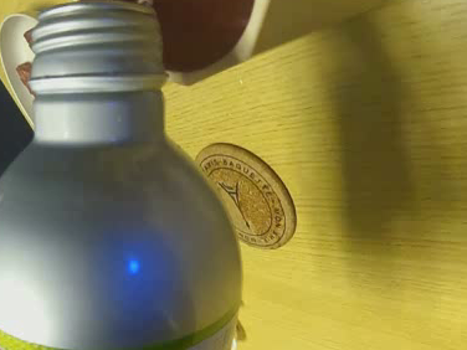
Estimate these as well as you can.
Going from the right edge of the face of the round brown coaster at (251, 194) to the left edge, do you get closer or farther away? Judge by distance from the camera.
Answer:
Farther away.
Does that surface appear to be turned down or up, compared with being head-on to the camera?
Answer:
Down.
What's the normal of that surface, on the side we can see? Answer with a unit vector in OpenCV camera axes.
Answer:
x=-0.63, y=0.46, z=-0.63
